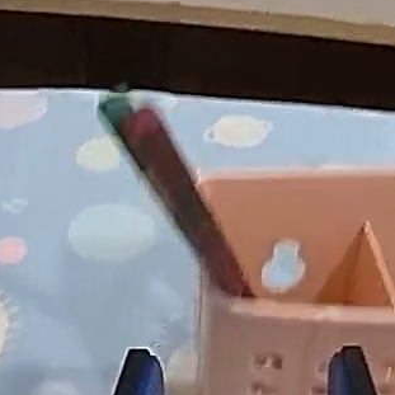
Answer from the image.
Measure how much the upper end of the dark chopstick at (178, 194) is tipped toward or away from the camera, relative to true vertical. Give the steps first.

Ends: upper (116, 89); lower (241, 298)
Axis, lower to upper (right, down, forward): [-0.31, -0.55, -0.78]
Up: [0.04, -0.75, -0.66]
Result: 14° toward the camera

